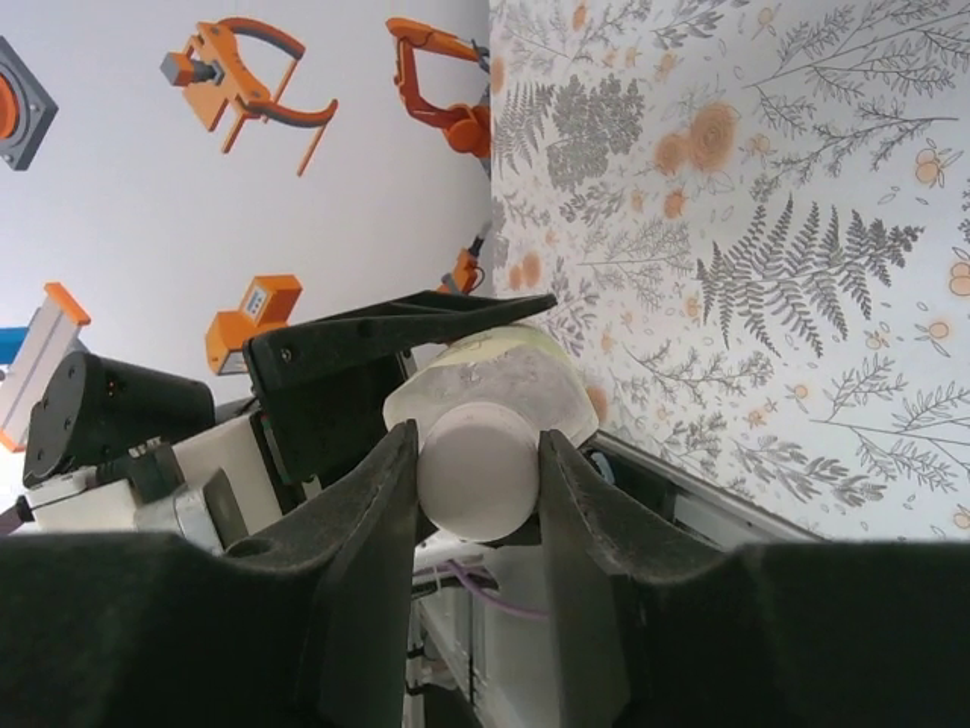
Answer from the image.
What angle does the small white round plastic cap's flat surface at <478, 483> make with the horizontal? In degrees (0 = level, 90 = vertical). 65°.
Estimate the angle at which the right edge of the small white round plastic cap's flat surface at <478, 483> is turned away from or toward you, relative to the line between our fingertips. 0°.
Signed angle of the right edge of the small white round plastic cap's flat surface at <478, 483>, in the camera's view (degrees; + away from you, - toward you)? -1
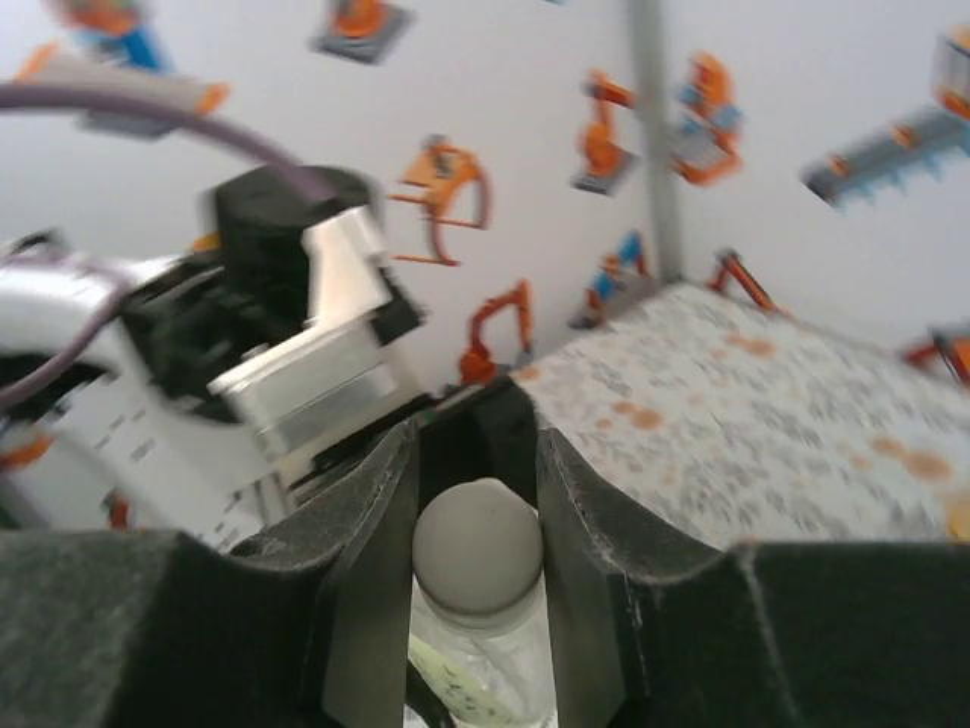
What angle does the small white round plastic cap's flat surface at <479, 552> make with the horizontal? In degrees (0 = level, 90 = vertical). 22°.
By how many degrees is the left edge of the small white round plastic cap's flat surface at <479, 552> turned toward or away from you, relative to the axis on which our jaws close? 1° away.
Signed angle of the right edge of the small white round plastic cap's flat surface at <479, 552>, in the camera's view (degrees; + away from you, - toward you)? -2
